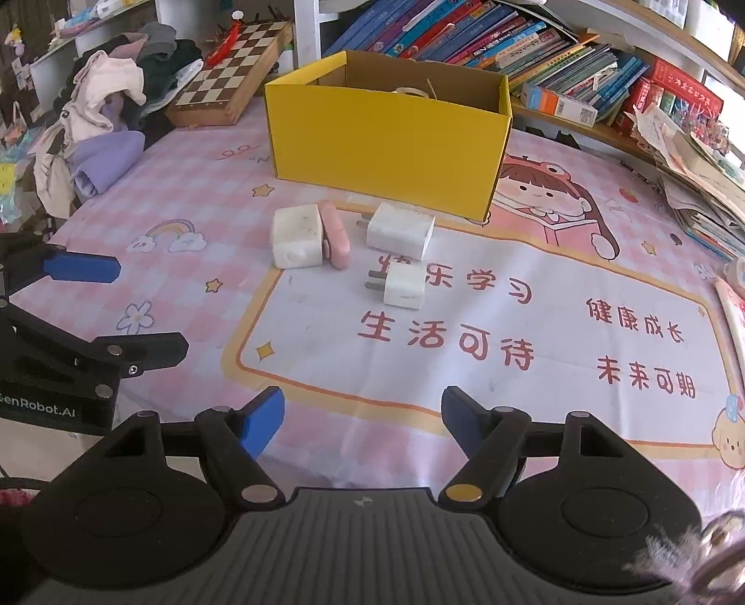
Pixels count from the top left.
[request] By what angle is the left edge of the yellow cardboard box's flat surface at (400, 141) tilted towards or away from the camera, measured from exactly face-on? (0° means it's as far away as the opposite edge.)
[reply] Away from the camera by 16 degrees
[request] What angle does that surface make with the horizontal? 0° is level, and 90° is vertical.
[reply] 89 degrees
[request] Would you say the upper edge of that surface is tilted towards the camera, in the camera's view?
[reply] Yes
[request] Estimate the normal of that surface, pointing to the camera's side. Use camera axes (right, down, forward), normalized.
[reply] x=-0.32, y=0.74, z=-0.59
